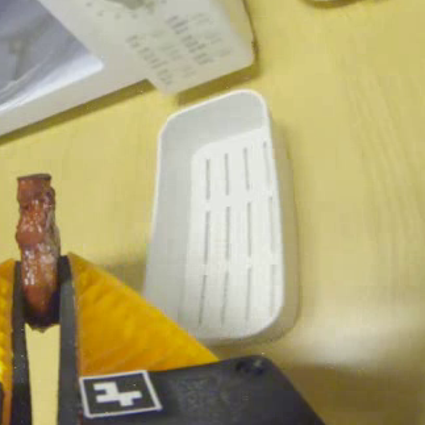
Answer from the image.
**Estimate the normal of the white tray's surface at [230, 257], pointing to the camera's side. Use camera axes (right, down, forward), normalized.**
(-0.38, -0.38, -0.84)

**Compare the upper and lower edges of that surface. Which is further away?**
the upper edge

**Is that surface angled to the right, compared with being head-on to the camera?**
no

